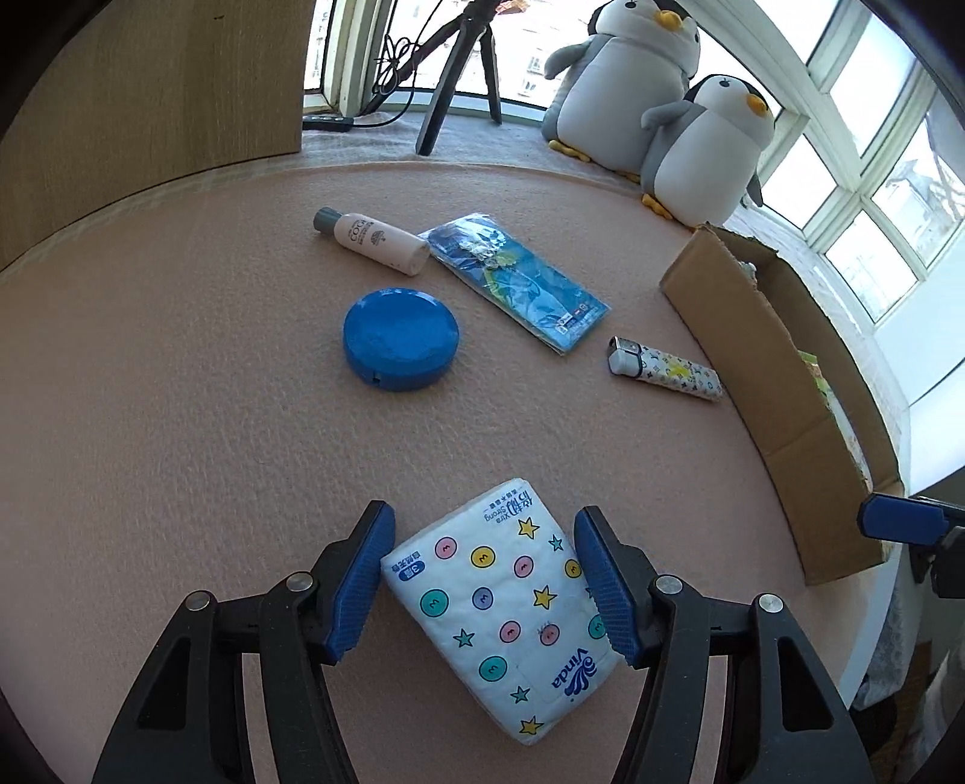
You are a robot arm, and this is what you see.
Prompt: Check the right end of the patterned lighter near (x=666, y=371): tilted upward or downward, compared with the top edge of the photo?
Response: Downward

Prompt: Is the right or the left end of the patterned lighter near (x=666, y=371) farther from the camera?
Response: The right end

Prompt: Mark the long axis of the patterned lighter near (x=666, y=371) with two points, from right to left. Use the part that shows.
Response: (x=725, y=392) and (x=606, y=352)

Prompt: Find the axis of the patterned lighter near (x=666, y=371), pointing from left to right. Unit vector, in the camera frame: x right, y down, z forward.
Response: [0.96, 0.21, 0.16]

